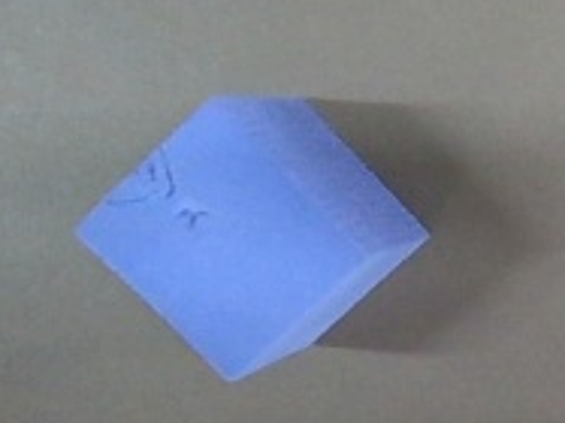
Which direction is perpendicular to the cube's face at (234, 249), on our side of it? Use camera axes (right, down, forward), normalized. (-0.40, 0.07, -0.91)
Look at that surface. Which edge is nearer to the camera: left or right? The right edge
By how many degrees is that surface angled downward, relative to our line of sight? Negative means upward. 7
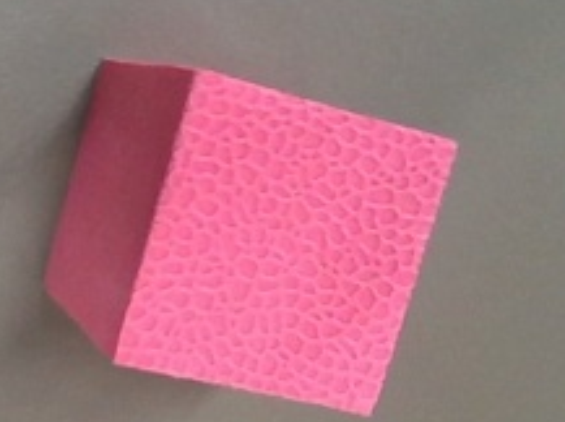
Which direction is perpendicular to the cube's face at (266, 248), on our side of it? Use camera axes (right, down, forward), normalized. (0.44, 0.18, -0.88)
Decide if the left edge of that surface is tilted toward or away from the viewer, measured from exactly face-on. Toward the viewer
